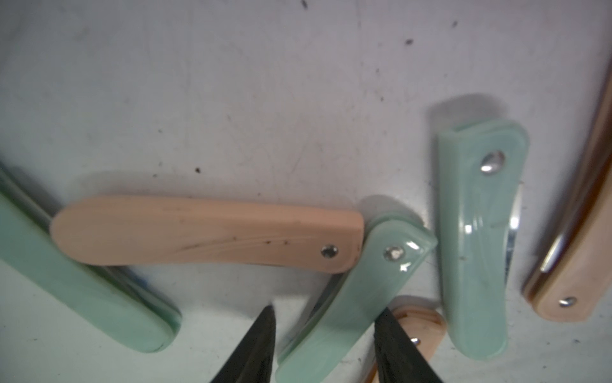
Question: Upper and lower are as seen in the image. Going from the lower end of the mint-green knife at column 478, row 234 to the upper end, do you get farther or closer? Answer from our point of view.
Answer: Closer

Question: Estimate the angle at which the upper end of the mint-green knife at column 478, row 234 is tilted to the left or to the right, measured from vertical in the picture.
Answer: Right by 2 degrees

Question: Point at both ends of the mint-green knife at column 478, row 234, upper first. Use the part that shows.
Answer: column 483, row 121 and column 473, row 358

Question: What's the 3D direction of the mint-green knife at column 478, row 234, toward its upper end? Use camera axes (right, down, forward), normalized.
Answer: [-0.27, -0.89, -0.37]

